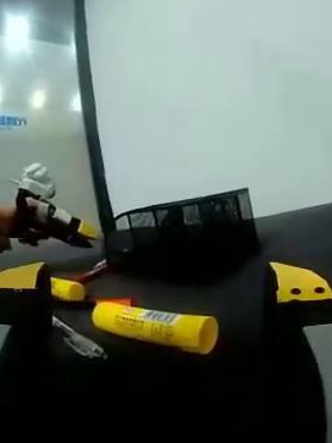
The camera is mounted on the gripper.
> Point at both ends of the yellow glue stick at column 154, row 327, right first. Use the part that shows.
column 217, row 337 and column 93, row 310
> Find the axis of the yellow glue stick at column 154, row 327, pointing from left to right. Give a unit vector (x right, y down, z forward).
x=0.79, y=-0.09, z=-0.61
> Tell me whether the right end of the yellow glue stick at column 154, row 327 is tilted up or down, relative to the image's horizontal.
Down
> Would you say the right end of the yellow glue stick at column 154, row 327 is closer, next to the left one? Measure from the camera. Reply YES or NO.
YES
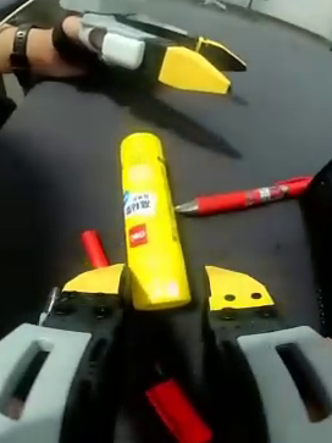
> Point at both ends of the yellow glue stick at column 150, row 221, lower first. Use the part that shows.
column 165, row 308 and column 138, row 133
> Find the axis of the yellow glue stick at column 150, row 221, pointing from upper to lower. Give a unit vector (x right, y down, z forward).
x=0.16, y=0.88, z=-0.44
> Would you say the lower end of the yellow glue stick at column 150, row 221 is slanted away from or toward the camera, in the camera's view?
Toward the camera
